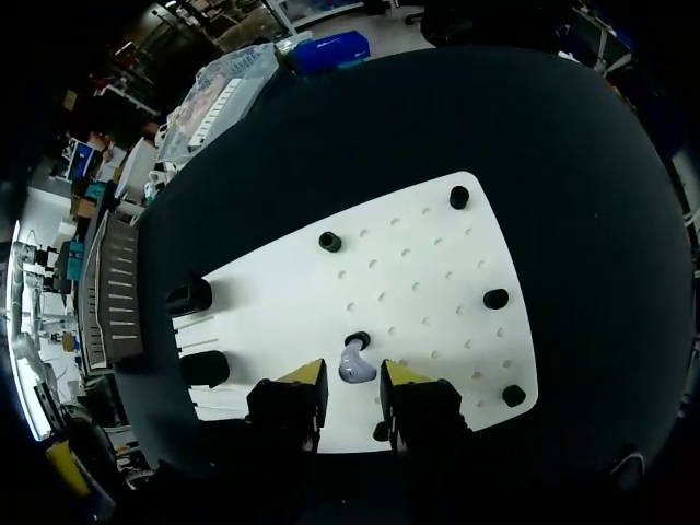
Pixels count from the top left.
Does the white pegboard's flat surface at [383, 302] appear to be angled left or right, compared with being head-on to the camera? left
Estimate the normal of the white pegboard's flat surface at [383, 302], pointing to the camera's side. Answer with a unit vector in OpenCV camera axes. (-0.30, -0.15, -0.94)
